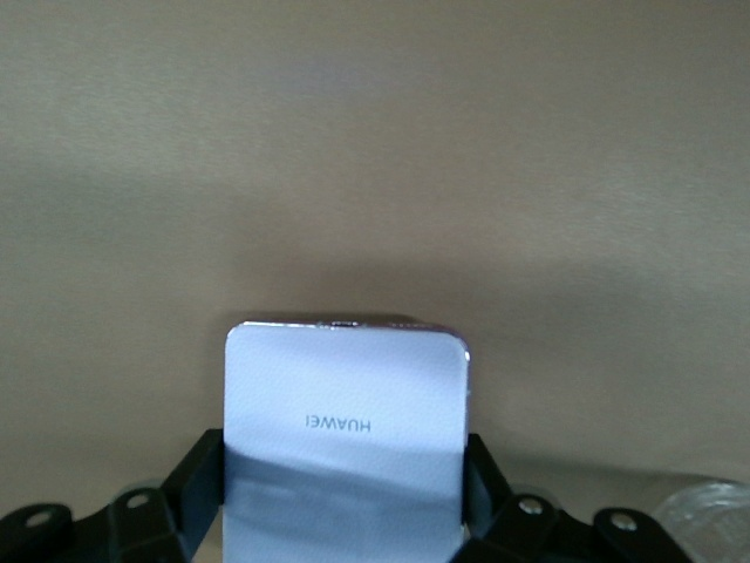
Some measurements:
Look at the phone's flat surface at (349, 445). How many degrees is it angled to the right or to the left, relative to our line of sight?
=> Left by 11 degrees
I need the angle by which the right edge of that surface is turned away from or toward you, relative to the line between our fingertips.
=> Toward by 7 degrees
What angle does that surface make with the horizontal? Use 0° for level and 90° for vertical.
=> 11 degrees
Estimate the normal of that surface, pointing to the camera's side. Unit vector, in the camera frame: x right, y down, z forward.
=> x=-0.13, y=-0.02, z=-0.99
